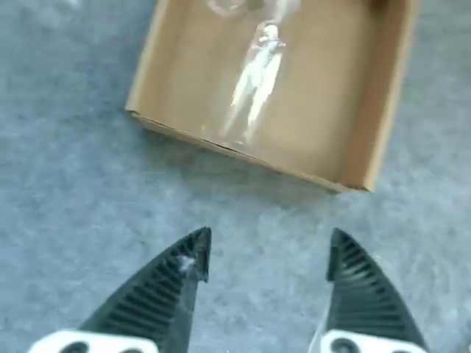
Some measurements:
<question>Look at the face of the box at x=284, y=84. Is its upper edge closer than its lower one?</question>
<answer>nope</answer>
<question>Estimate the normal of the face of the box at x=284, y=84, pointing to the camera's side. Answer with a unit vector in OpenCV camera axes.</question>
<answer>[0.06, -0.10, -0.99]</answer>
